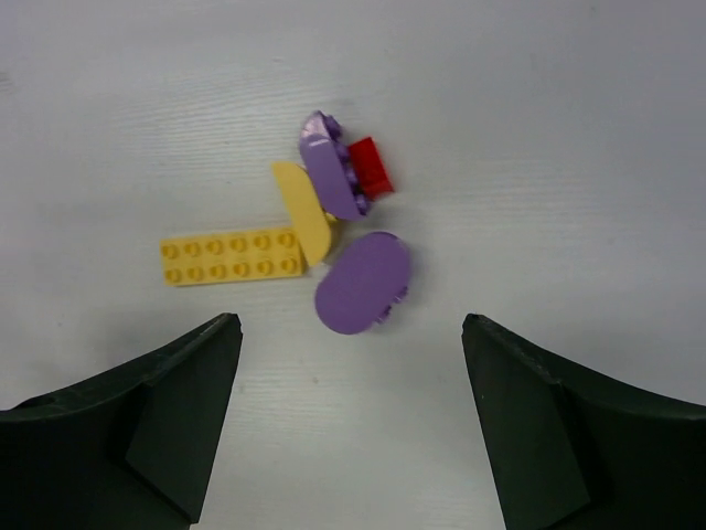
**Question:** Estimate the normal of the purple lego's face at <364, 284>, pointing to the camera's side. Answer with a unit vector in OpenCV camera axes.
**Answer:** [-0.15, 0.10, -0.98]

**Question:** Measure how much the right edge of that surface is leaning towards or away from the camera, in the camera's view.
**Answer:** 7 degrees towards the camera

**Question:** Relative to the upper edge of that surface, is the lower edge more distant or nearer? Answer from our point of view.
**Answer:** more distant

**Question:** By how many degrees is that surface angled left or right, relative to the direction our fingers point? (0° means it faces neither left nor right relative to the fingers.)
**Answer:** 11 degrees left

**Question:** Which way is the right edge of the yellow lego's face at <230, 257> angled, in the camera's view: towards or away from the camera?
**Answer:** towards the camera

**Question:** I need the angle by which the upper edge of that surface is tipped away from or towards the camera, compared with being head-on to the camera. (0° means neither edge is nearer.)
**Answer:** 8 degrees towards the camera

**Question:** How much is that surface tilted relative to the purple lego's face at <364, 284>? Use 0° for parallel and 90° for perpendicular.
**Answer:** 2 degrees

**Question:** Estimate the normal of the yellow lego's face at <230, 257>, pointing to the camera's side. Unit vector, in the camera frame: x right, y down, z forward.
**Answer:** [-0.16, 0.14, -0.98]

